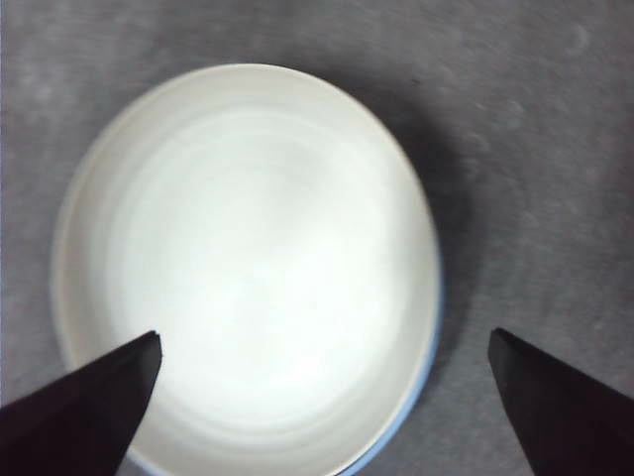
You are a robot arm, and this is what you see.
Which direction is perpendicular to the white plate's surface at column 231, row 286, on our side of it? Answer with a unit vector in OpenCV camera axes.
(-0.30, -0.06, -0.95)
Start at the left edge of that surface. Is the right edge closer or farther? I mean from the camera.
Closer.
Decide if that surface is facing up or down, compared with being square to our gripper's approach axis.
Up.
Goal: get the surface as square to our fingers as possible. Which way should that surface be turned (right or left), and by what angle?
Turn it right by 18 degrees.
